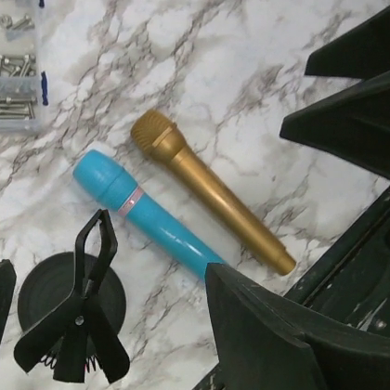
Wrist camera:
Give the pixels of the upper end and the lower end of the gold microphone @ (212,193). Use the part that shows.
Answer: (138,119) and (289,272)
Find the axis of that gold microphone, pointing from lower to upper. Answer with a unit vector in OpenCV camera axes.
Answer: (-0.69, -0.70, -0.17)
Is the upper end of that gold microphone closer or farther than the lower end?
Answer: Closer
